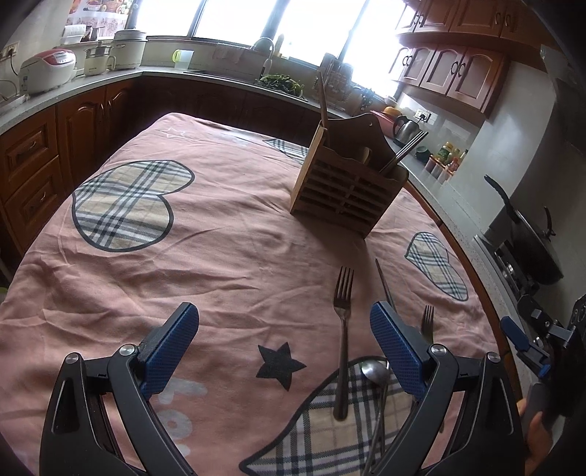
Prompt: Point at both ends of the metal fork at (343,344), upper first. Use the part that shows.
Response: (341,266) and (341,420)

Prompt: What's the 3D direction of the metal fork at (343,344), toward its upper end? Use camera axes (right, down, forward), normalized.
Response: [0.10, -0.64, 0.76]

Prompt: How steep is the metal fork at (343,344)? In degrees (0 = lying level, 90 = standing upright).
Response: 1 degree

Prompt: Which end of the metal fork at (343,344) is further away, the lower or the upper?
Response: upper

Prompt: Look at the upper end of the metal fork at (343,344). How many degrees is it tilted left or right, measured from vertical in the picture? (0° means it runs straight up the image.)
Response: 0 degrees

